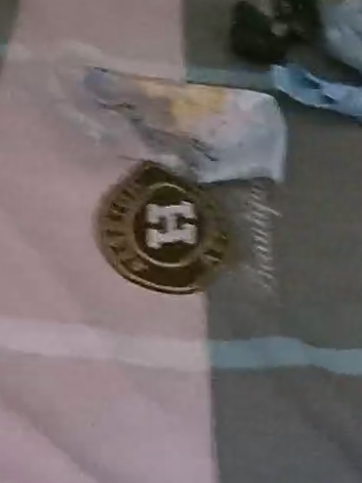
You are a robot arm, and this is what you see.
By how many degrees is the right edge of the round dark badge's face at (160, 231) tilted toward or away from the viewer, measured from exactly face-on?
away from the viewer by 6°
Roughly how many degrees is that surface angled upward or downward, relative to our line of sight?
upward by 32°
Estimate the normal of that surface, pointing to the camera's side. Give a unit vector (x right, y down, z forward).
(0.12, -0.51, -0.85)
